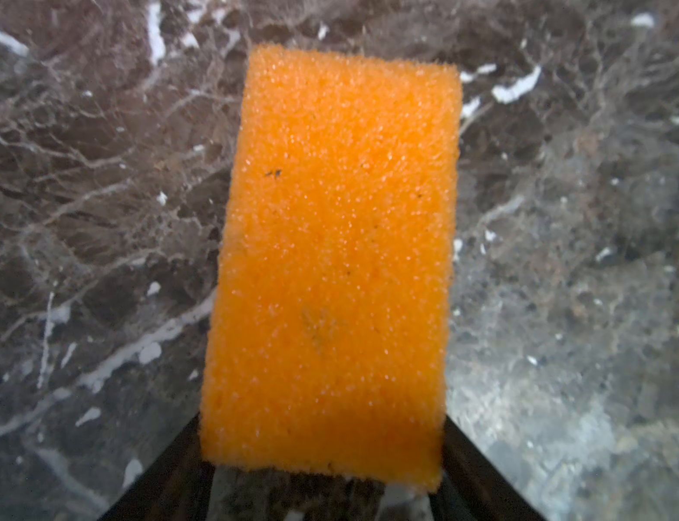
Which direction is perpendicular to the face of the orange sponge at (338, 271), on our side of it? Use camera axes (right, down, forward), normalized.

[0.08, -0.12, -0.99]

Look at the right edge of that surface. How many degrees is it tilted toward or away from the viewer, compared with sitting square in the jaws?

0 deg.

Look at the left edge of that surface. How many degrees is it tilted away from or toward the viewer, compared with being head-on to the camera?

5 deg toward the viewer.

